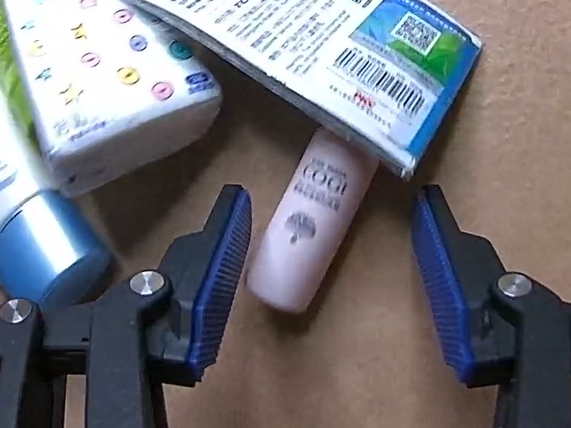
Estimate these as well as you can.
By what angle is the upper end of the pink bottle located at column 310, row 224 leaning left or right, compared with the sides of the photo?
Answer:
right by 25 degrees
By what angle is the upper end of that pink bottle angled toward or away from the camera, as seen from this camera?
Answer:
toward by 7 degrees
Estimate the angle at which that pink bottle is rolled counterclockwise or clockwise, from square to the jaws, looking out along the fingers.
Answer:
clockwise by 27 degrees
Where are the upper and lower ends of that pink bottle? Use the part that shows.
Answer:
column 348, row 139 and column 270, row 307
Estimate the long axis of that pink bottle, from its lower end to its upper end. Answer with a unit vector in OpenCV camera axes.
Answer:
(0.42, -0.90, -0.11)
